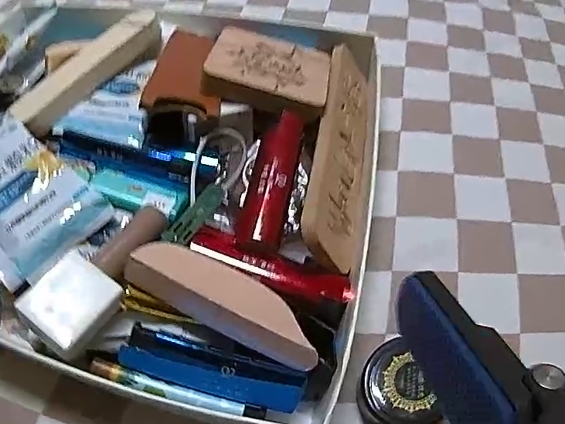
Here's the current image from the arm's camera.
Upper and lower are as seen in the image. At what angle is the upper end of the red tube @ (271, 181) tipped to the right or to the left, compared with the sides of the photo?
Right by 14°

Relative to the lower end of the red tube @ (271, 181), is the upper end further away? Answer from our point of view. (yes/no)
Yes

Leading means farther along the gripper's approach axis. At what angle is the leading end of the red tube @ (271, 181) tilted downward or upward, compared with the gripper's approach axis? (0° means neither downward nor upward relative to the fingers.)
Up by 40°

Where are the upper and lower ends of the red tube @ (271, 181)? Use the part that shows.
(289, 110) and (253, 252)

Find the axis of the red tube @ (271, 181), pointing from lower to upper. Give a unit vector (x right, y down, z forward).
[0.21, -0.86, 0.47]

